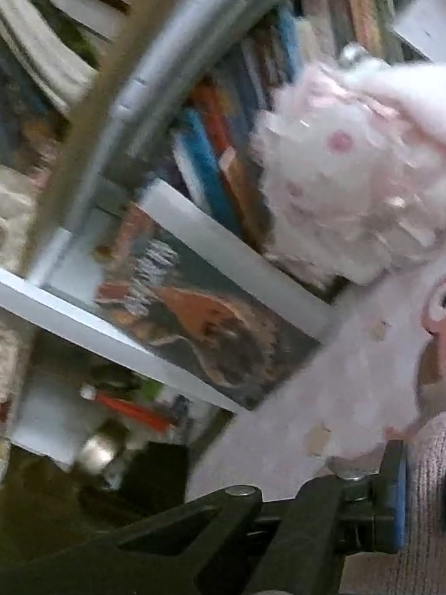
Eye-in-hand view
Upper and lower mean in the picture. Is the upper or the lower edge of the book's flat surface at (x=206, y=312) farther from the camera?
Lower
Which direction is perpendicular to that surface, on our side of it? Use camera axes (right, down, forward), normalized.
[-0.41, 0.61, -0.68]
